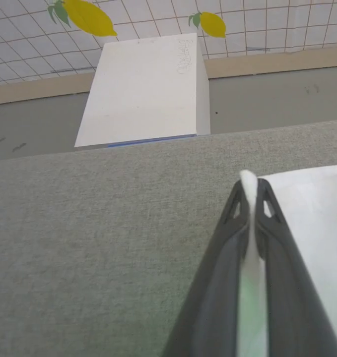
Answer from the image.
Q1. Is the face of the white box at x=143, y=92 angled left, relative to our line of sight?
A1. yes

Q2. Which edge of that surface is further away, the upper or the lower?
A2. the upper edge

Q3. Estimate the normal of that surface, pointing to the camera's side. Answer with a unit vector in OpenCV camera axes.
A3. x=-0.33, y=-0.41, z=-0.85

